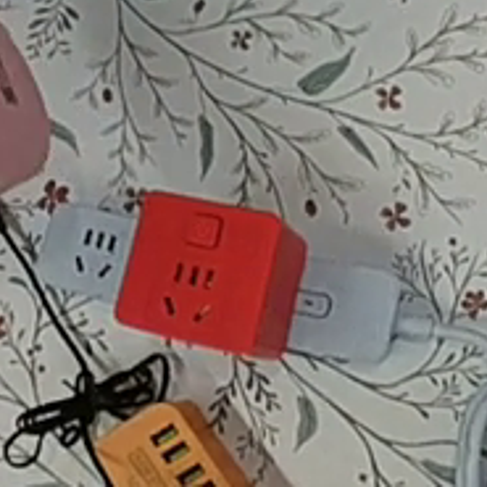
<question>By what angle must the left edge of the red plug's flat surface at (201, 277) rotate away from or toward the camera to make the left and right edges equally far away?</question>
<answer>turn it toward the camera by 16°</answer>
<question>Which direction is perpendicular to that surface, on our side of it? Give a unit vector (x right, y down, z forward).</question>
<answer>[-0.24, -0.16, -0.96]</answer>
